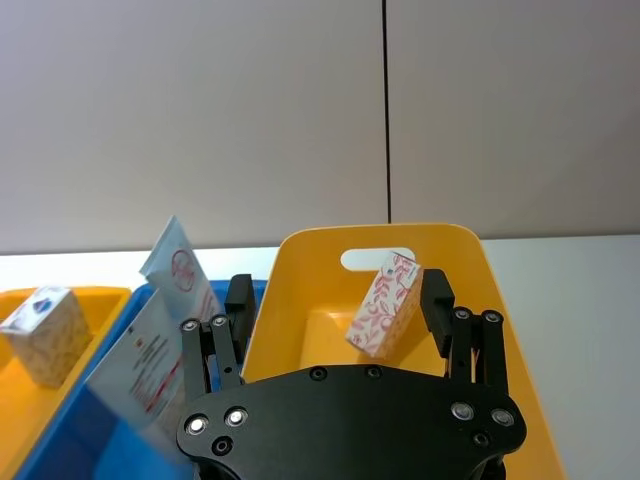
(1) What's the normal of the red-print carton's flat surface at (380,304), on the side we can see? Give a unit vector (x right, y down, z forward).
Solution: x=-0.43, y=-0.27, z=-0.86
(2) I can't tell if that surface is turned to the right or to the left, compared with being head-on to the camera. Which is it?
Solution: Left.
